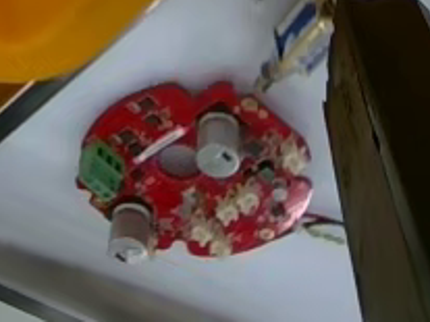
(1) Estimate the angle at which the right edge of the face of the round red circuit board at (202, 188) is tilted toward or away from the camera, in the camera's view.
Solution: Toward by 5 degrees.
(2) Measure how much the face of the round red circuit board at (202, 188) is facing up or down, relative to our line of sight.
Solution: Down by 52 degrees.
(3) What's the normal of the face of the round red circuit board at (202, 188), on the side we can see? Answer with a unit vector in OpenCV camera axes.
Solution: x=-0.04, y=0.77, z=-0.64
